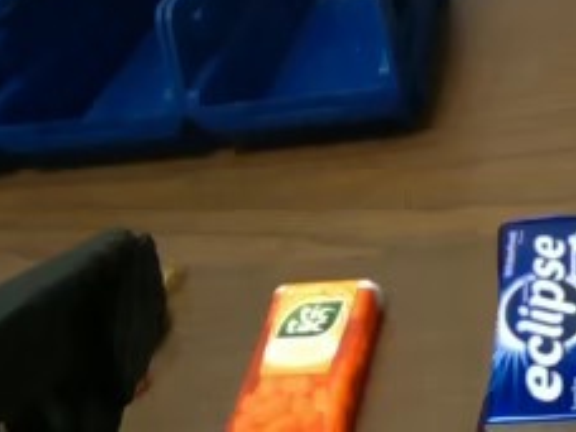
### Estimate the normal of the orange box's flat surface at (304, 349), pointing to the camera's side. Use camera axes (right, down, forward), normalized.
x=-0.33, y=-0.70, z=-0.63

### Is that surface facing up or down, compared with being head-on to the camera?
Up.

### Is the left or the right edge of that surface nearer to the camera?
Right.

